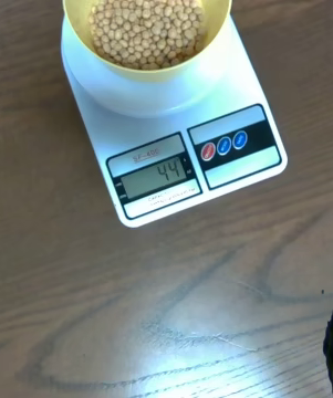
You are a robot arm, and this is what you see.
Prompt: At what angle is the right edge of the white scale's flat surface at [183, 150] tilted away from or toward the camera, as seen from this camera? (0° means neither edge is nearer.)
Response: 5° away from the camera

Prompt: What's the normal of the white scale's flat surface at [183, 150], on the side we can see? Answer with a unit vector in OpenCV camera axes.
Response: [0.05, -0.01, -1.00]

